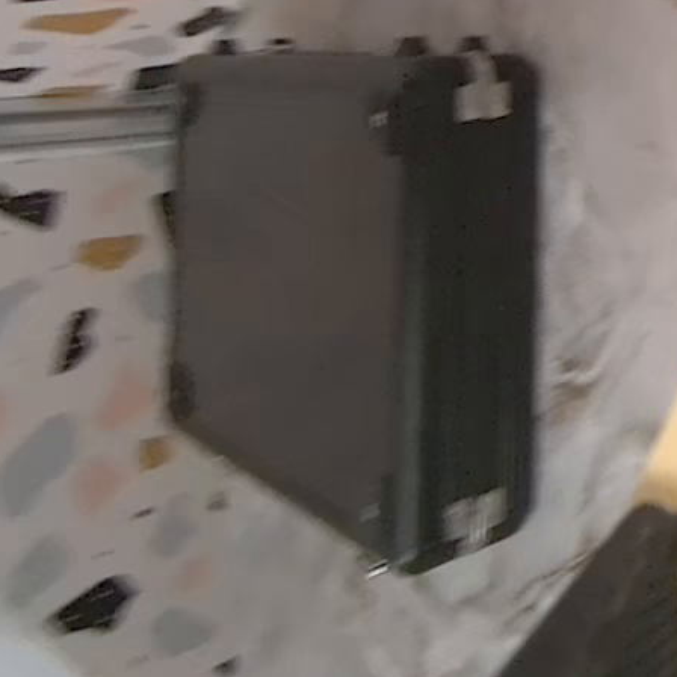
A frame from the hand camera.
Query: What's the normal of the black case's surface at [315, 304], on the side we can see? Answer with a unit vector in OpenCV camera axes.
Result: (-0.92, 0.14, -0.37)
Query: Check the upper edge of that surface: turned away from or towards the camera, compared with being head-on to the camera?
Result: towards
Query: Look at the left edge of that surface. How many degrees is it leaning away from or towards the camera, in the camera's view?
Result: away by 69 degrees
